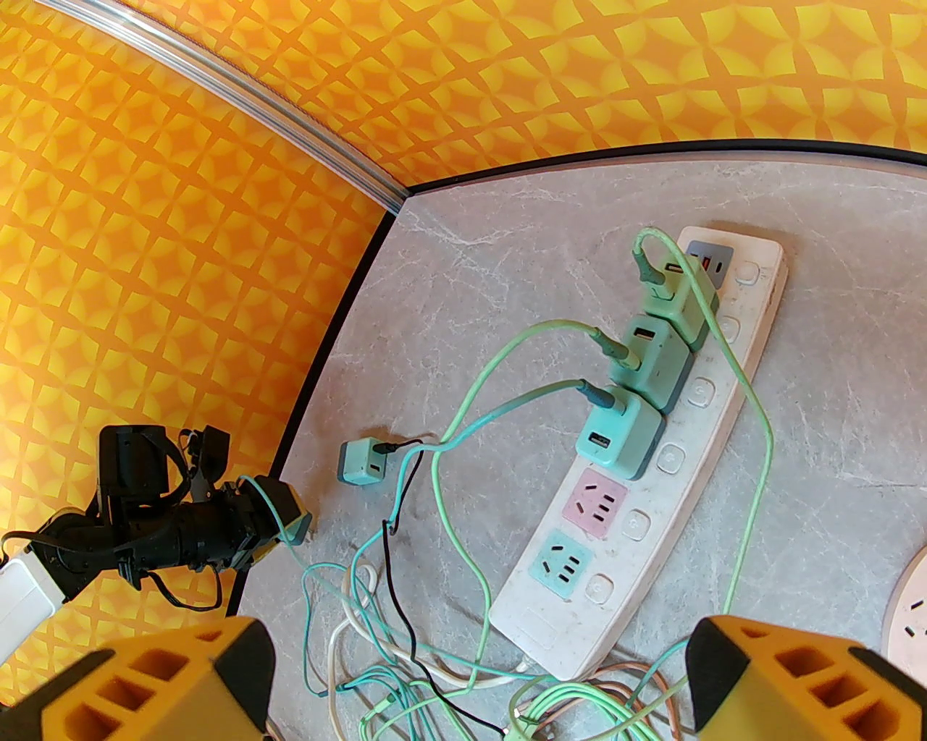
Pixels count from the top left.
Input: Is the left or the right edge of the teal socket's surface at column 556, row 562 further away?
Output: the left edge
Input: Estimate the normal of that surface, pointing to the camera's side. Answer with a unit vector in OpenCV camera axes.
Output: [-0.64, -0.37, -0.68]
